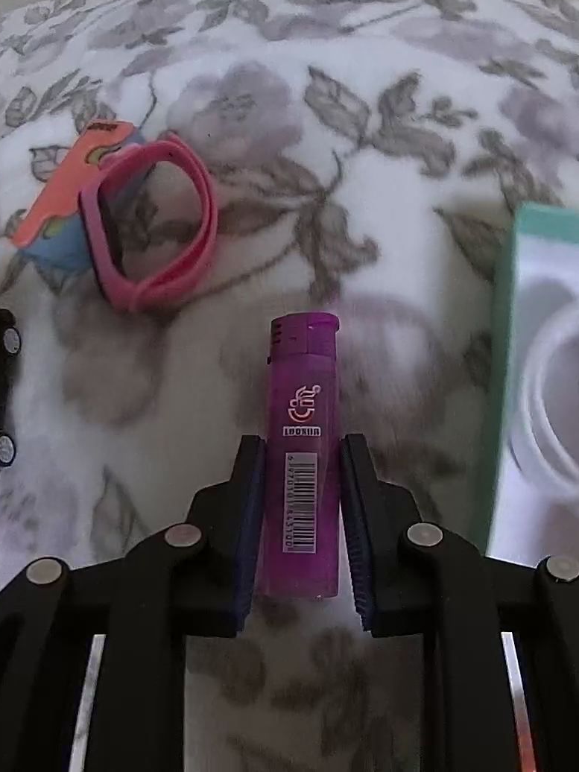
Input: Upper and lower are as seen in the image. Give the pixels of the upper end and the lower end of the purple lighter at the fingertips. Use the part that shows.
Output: (303, 312) and (300, 597)
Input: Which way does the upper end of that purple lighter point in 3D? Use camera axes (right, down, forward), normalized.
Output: x=0.02, y=-0.97, z=0.24
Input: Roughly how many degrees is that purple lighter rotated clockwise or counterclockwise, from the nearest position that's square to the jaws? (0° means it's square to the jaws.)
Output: 1 degree CW
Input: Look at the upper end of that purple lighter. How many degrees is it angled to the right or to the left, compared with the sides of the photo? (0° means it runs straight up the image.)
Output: 1 degree right
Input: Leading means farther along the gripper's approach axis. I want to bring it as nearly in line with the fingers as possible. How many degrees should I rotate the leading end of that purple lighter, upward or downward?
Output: turn it 54 degrees down
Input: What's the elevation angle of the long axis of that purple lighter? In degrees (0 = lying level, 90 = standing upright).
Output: 1 degree
